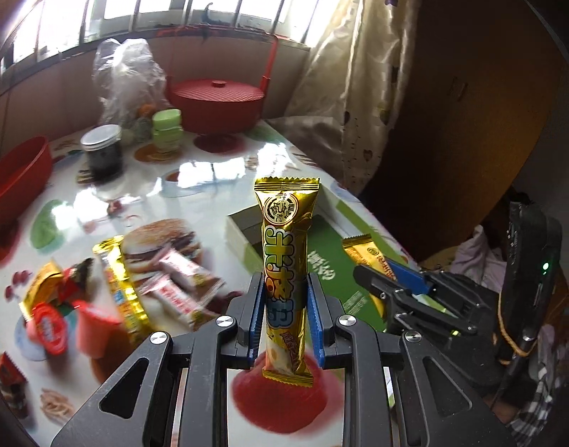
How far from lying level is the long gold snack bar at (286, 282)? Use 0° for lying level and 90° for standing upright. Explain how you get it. Ends: upper (289, 177); lower (282, 386)
Axis, lower to upper (right, down, forward): [0.02, -1.00, -0.06]
Up: [0.25, -0.65, -0.71]
Result: 44°
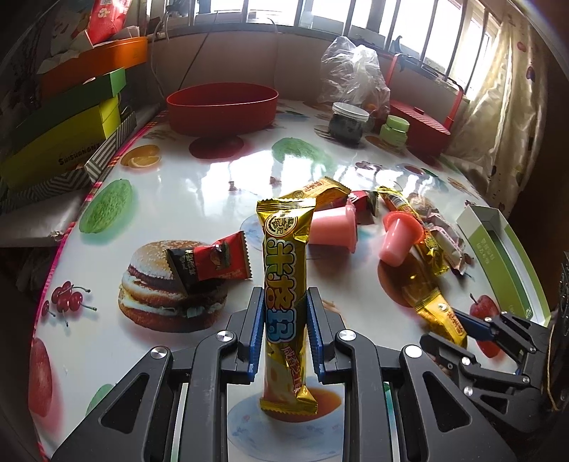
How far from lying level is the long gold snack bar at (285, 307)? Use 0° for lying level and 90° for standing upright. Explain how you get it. Ends: lower (286, 415); upper (284, 198)
Axis, upper to lower (right, down, forward): [0.01, 0.99, -0.13]
Up: [0.14, -0.65, -0.75]
Result: 33°
